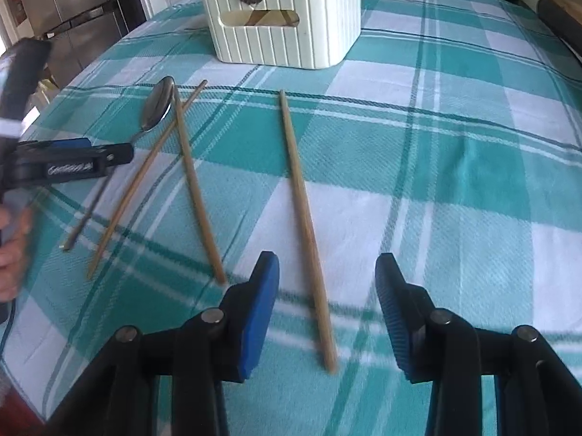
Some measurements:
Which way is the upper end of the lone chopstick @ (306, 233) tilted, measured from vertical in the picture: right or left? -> Left
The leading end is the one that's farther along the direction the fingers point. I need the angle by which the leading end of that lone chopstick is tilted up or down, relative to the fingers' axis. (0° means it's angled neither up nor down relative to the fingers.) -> 35° up
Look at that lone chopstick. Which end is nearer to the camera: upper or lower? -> Lower
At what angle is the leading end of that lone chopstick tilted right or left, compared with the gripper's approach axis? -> 13° left
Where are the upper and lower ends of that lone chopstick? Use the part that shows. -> (282, 90) and (334, 373)
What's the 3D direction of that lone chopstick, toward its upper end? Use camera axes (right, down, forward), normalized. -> x=-0.12, y=-0.83, z=0.55
